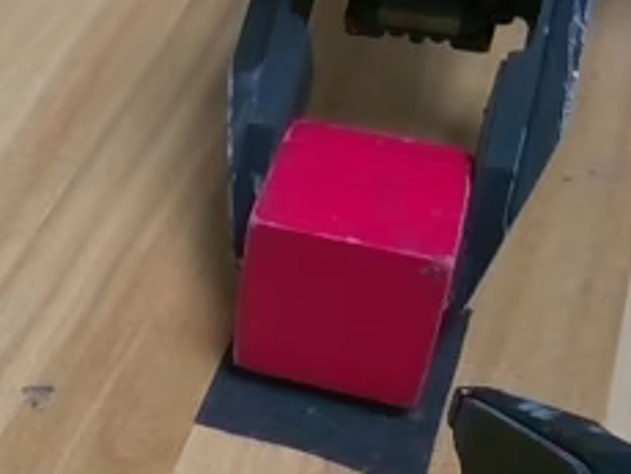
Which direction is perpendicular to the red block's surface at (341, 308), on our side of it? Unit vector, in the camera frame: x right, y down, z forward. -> [-0.25, 0.58, -0.78]
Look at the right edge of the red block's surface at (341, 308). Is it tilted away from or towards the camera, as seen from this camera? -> towards
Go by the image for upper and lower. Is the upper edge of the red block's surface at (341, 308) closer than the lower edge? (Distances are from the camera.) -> yes
